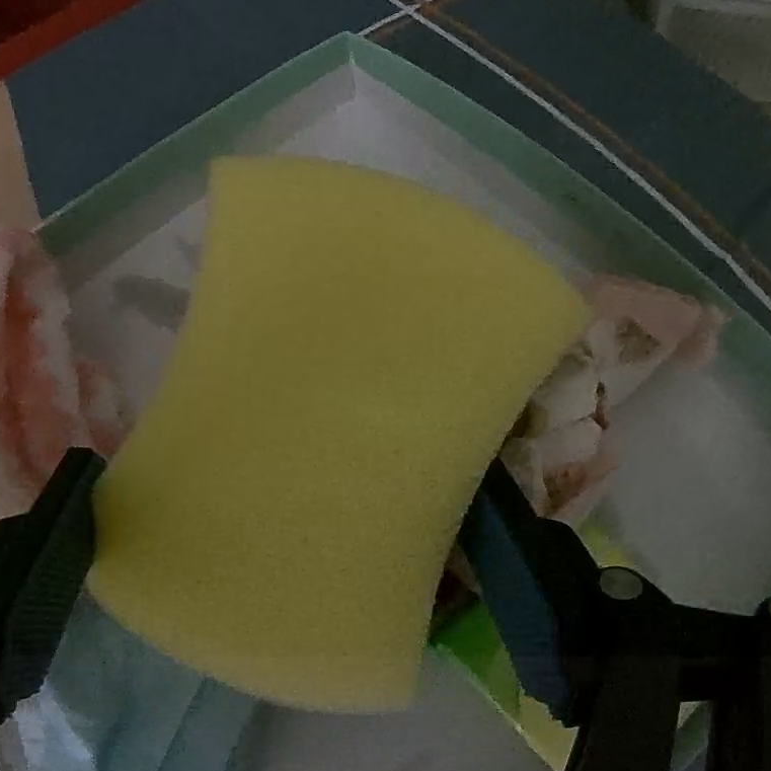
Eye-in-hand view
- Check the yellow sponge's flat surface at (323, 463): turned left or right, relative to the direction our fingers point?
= left
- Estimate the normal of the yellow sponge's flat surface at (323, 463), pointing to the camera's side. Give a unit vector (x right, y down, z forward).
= (0.00, -0.09, -1.00)
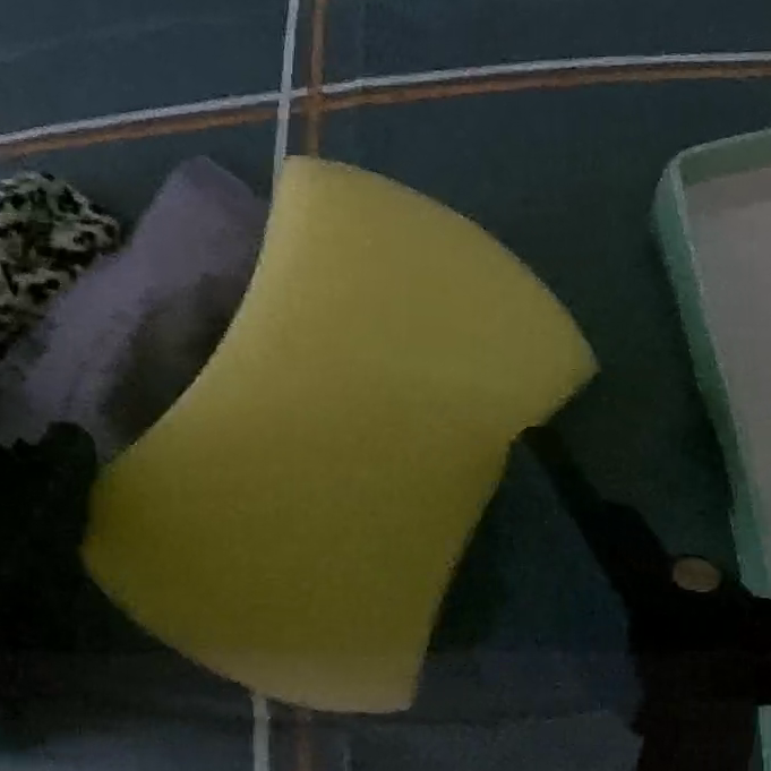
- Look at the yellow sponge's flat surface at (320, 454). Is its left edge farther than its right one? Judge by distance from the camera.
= no
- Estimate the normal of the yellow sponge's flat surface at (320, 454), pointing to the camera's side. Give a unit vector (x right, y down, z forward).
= (0.24, -0.07, -0.97)
